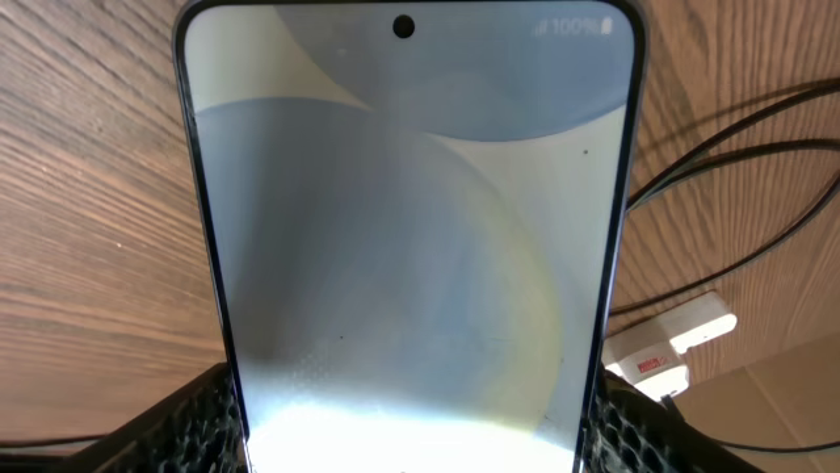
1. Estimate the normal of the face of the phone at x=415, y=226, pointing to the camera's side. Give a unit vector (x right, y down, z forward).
x=-0.04, y=0.32, z=-0.95
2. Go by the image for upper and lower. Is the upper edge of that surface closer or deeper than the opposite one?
Closer.
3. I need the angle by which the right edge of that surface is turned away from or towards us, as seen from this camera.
Towards by 3°.
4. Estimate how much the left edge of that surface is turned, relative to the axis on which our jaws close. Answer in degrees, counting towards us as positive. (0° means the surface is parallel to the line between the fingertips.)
-2
